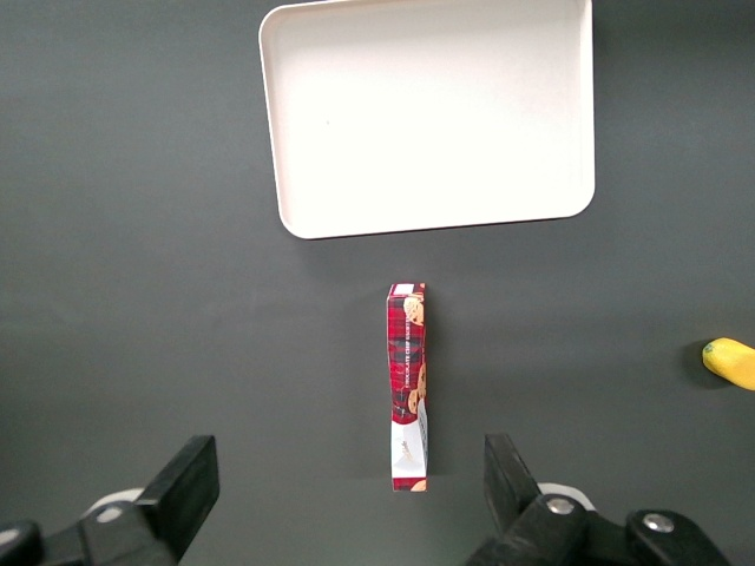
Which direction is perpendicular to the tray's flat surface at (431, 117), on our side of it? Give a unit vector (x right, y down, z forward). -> [-0.04, 0.16, -0.99]
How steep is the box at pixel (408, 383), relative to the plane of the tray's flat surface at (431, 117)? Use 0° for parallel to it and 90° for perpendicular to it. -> 3 deg
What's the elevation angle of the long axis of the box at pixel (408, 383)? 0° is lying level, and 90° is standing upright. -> 4 deg
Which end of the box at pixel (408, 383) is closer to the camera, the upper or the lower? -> The upper end
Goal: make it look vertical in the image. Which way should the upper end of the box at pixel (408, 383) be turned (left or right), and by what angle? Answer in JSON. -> {"turn": "right", "degrees": 3}
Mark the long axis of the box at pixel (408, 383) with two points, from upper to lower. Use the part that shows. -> (403, 283) and (413, 491)
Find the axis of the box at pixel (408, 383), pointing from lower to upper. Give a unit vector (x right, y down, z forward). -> [-0.06, -0.98, -0.21]
